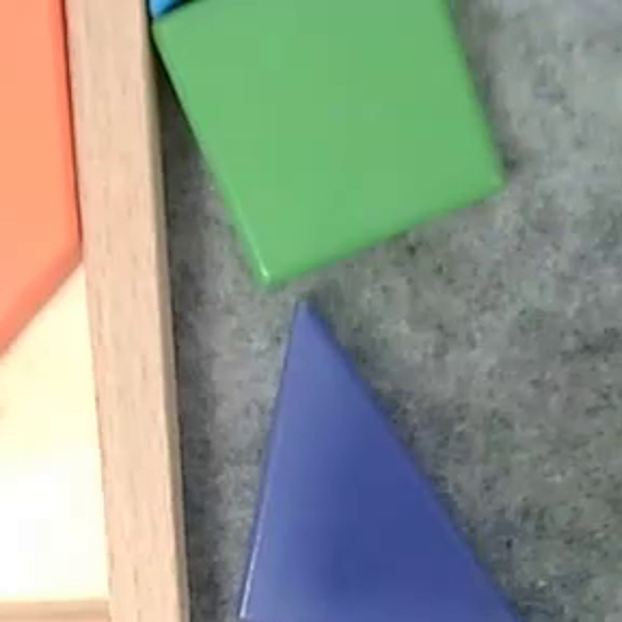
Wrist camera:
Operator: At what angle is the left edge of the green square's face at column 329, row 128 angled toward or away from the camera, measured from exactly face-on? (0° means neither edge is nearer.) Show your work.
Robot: Normal (right, down, forward): x=-0.03, y=0.04, z=-1.00
Result: 1 deg away
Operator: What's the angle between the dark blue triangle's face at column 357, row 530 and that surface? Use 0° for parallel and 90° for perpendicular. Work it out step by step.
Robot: Normal (right, down, forward): x=-0.01, y=0.09, z=-1.00
Other normal: x=-0.03, y=0.04, z=-1.00
Result: 3 deg
